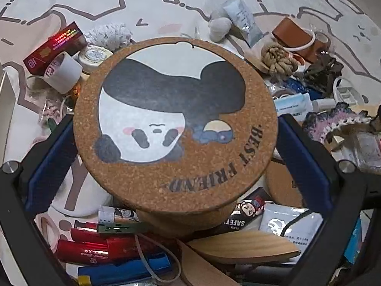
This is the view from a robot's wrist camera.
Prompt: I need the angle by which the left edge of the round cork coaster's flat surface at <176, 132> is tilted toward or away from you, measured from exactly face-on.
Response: 2 degrees toward

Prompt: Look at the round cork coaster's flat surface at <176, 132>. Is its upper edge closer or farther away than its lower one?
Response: farther away

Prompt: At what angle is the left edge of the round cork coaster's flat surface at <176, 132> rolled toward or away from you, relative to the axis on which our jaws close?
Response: 1 degree toward

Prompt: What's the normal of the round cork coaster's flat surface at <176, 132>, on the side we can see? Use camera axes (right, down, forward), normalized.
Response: x=0.08, y=-0.41, z=-0.91

